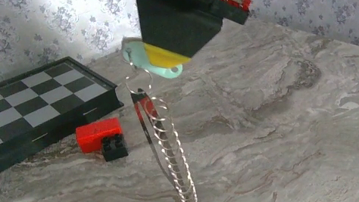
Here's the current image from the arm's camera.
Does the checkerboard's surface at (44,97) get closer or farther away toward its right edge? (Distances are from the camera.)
closer
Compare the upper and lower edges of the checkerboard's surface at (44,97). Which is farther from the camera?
upper
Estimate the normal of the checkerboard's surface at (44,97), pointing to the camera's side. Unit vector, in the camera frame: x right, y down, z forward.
[-0.16, -0.81, -0.57]
